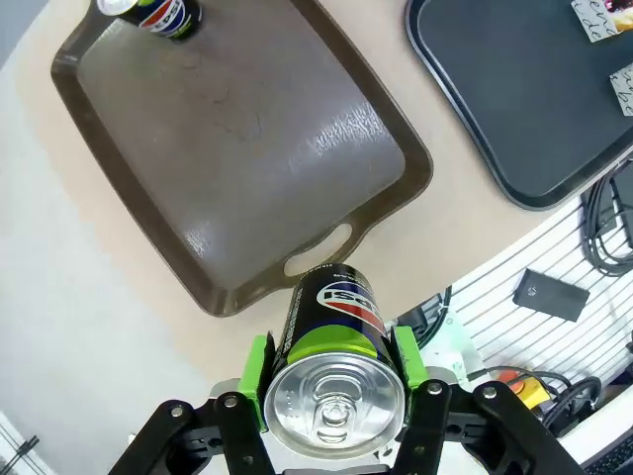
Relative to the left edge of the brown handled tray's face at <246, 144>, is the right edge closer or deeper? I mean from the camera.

closer

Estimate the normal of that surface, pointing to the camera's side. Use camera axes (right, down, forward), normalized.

[-0.10, 0.28, -0.95]

